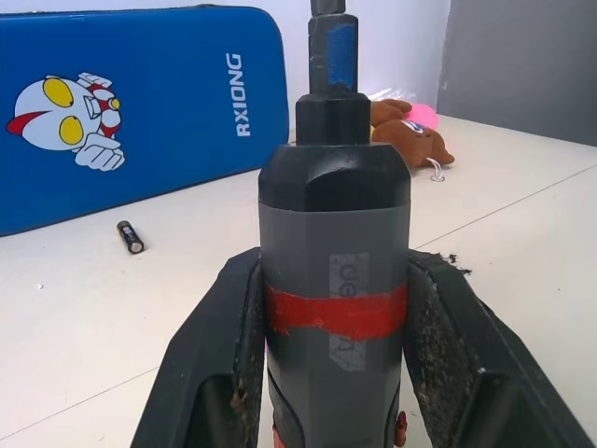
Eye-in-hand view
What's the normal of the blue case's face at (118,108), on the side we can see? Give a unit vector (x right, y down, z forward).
[0.57, 0.40, -0.72]
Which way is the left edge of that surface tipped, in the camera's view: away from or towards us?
towards us
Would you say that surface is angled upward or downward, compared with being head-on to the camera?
downward
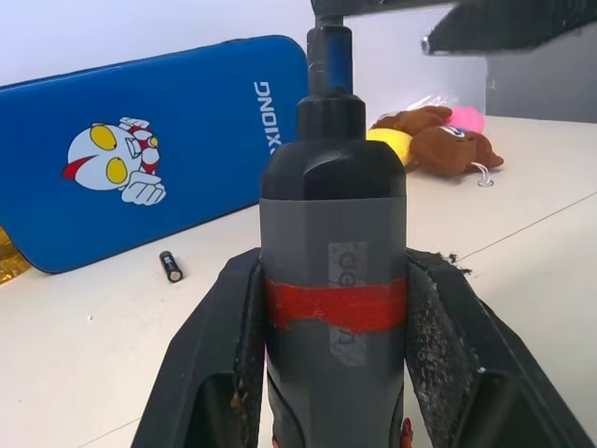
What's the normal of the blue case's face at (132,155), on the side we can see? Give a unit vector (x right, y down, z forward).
[0.46, 0.32, -0.83]
